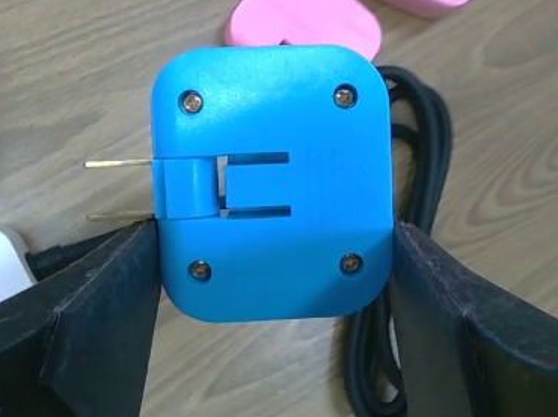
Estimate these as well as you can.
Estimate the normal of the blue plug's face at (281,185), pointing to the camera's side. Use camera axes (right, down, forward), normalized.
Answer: [0.01, 0.16, -0.99]
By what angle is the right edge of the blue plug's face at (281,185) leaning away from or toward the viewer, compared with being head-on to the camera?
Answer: Away from the viewer by 1 degree
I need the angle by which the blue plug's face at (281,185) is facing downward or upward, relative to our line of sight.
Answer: Downward by 7 degrees
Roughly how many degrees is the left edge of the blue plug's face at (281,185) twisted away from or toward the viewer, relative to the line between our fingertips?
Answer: Toward the viewer by 3 degrees
